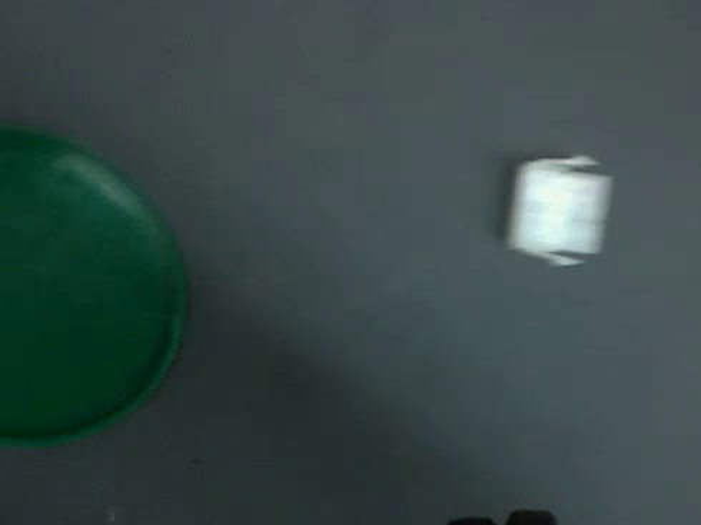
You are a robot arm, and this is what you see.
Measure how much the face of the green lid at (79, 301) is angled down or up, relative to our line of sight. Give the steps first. Normal (right, down, forward): [0.03, 0.11, -0.99]
Result: 9° down
